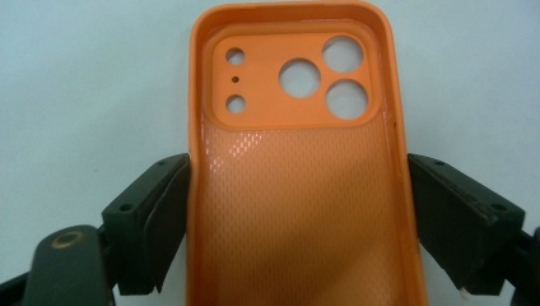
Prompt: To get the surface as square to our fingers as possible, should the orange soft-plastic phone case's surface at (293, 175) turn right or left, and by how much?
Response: turn it 2 deg right

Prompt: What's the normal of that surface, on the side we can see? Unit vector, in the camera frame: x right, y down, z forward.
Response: (-0.03, -0.18, -0.98)

